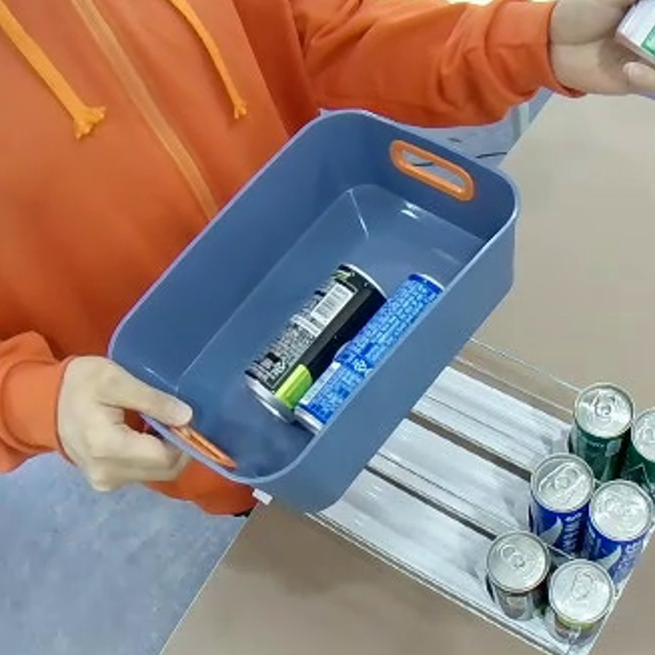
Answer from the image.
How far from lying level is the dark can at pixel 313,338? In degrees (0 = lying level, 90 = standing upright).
8°
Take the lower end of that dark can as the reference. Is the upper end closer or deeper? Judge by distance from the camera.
deeper
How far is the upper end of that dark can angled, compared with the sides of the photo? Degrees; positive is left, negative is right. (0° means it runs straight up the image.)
-40
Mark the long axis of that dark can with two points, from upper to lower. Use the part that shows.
366,275 and 261,401
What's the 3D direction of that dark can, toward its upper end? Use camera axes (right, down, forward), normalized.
[0.63, -0.76, 0.16]
